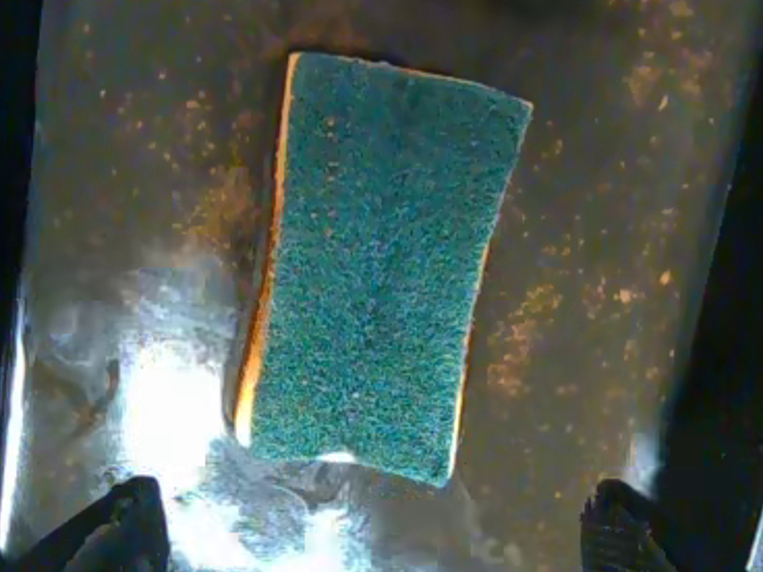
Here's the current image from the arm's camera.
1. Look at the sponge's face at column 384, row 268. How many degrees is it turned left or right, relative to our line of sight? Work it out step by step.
Normal (right, down, forward): x=0.09, y=0.20, z=-0.98
Result: 5 degrees right
